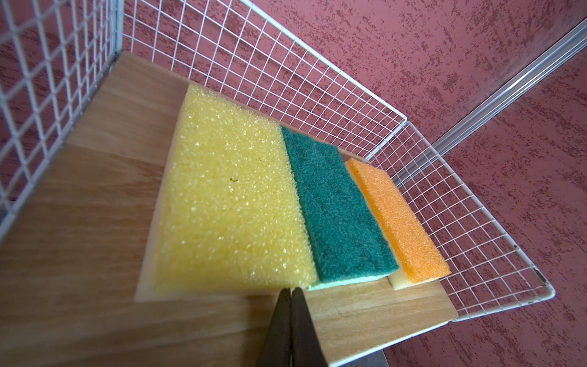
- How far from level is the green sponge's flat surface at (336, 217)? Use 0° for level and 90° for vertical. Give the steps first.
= Normal (right, down, forward): [0.54, -0.60, -0.59]
Up: [0.55, -0.61, -0.57]
Result: 2°
